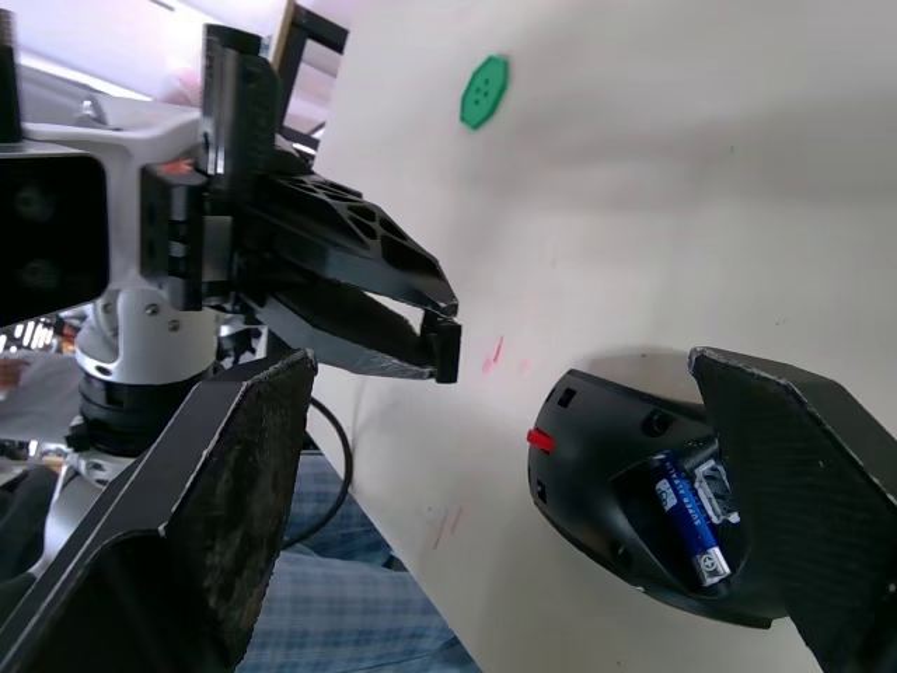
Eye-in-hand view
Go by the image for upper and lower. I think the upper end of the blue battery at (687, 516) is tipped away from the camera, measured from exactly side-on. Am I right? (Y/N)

Y

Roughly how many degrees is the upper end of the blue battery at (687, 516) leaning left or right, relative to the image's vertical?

26° left

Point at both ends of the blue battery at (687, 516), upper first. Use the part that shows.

(658, 455) and (719, 582)

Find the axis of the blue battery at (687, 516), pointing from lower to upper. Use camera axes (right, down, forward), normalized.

x=-0.22, y=-0.78, z=0.58

